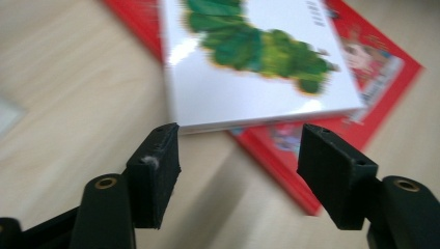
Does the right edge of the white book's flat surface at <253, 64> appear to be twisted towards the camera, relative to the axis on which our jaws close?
No
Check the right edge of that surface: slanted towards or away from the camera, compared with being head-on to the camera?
Away from the camera
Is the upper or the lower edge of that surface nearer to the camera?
The lower edge
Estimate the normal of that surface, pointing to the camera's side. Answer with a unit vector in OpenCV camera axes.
x=0.16, y=-0.34, z=-0.93
